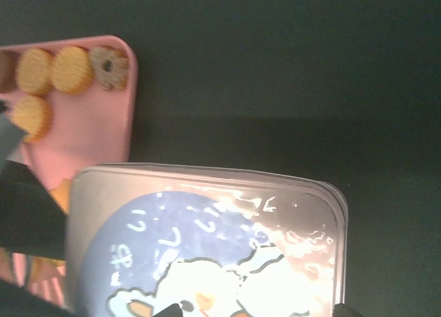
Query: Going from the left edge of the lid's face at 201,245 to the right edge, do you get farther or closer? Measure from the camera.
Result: Closer
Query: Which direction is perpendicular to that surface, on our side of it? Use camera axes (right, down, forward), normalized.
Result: x=-0.35, y=0.00, z=-0.94
